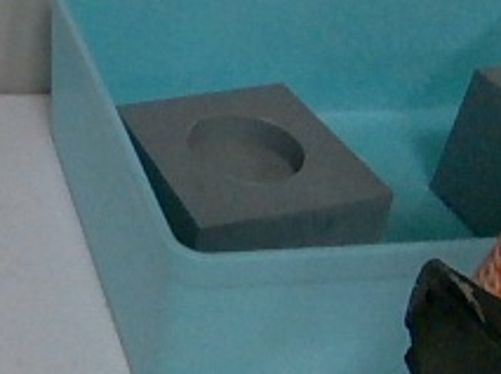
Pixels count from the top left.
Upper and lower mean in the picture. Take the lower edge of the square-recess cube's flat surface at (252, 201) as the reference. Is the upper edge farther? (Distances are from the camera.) yes
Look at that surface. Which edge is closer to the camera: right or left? left
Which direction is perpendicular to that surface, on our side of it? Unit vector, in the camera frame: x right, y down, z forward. [0.22, -0.77, -0.60]
